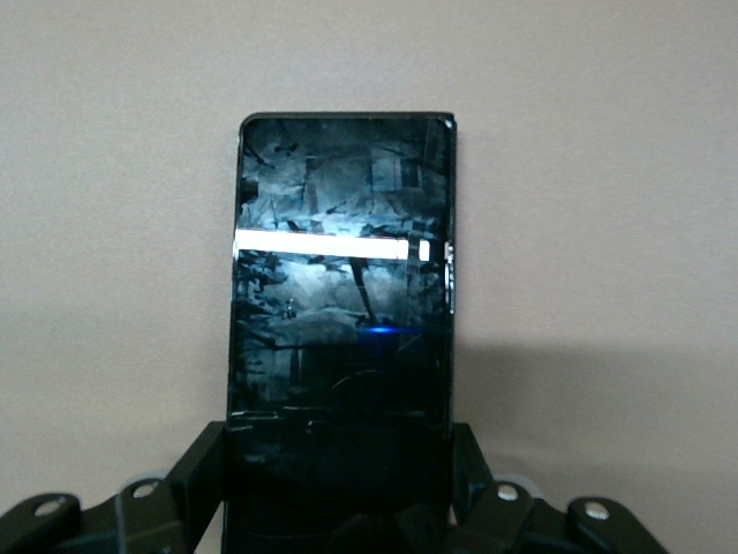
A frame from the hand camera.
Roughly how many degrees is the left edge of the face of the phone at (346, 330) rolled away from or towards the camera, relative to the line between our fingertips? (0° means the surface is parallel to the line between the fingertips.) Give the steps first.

Normal (right, down, forward): [-0.06, -0.07, -1.00]
Line between the fingertips: [1.00, -0.01, 0.00]
Result: away by 3°

